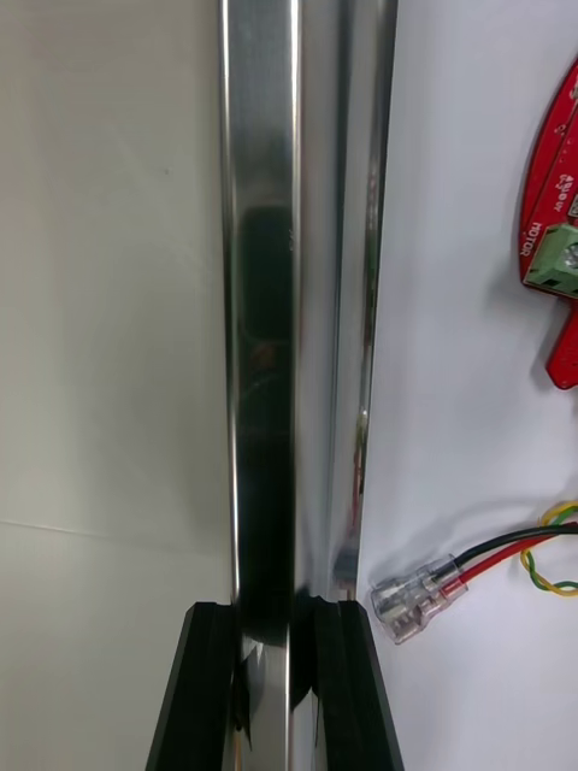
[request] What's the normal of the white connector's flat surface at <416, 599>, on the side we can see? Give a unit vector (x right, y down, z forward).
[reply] [-0.09, 0.29, -0.95]
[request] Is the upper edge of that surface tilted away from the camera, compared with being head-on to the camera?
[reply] no
